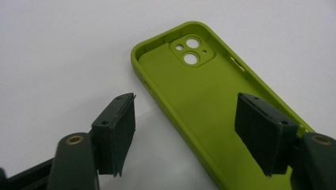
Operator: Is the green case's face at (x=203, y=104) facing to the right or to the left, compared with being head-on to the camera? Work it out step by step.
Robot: Normal (right, down, forward): [0.09, -0.42, -0.90]
Result: right
